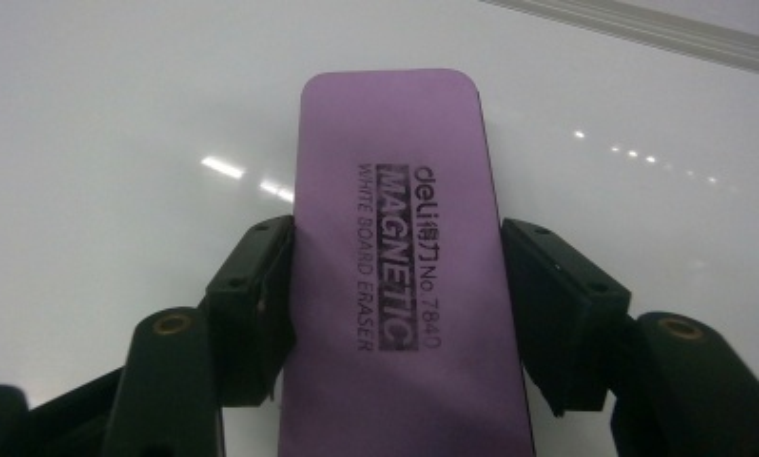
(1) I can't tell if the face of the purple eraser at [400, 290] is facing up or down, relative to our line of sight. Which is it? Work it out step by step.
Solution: Normal (right, down, forward): (-0.02, -0.35, -0.94)
Result: up
